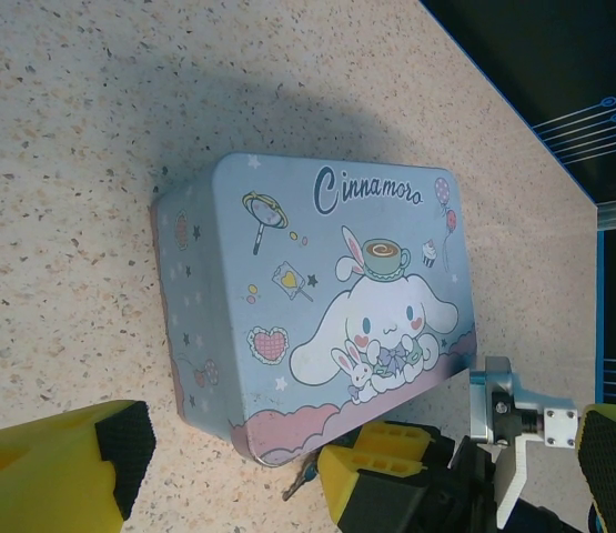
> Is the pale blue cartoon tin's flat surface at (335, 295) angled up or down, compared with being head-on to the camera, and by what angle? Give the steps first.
Normal (right, down, forward): [0.61, -0.07, -0.79]
Result: Up by 2 deg.
